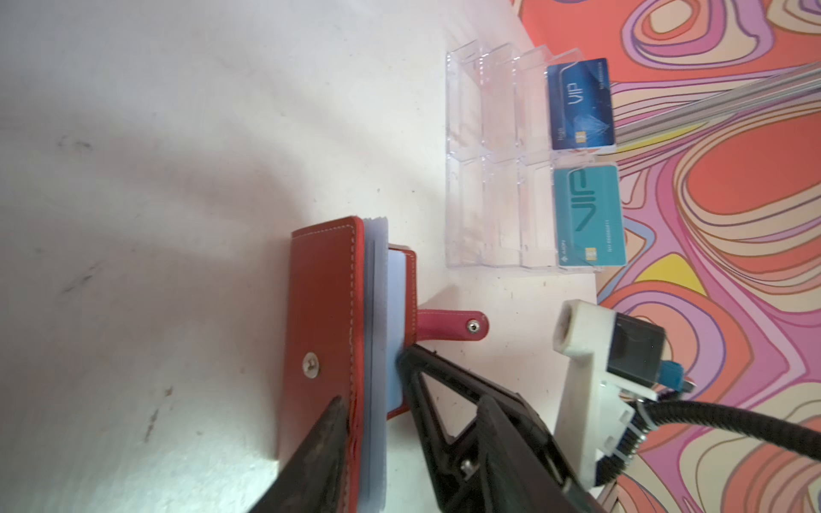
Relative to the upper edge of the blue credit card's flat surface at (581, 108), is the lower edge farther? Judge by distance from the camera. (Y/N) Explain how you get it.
Normal (right, down, forward): (-0.19, -0.15, -0.97)
Result: N

